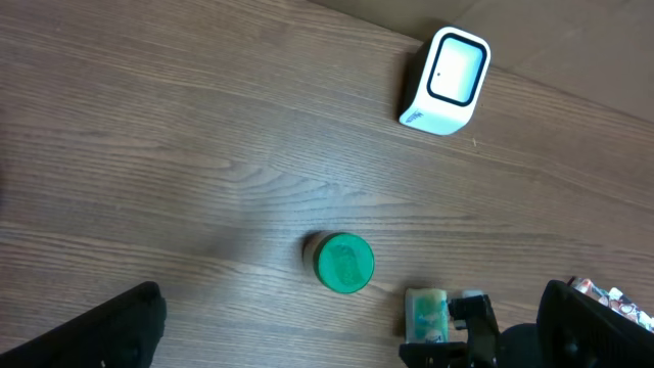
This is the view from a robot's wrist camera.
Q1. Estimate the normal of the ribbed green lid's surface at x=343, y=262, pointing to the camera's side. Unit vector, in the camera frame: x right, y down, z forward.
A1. (0.24, -0.16, -0.96)

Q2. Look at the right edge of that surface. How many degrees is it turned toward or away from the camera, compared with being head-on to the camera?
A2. 17° away

